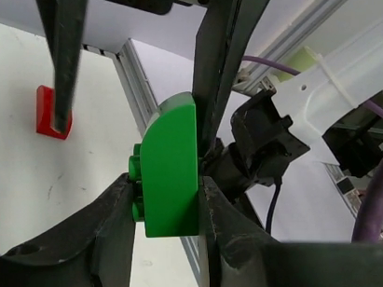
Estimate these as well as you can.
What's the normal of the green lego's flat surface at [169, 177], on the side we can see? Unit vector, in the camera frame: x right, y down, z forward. (0.04, 0.27, -0.96)
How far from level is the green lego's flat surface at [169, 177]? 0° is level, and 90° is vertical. 68 degrees
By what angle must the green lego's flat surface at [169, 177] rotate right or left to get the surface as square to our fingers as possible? turn it left by 2 degrees
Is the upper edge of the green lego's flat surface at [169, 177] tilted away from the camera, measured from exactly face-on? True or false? false
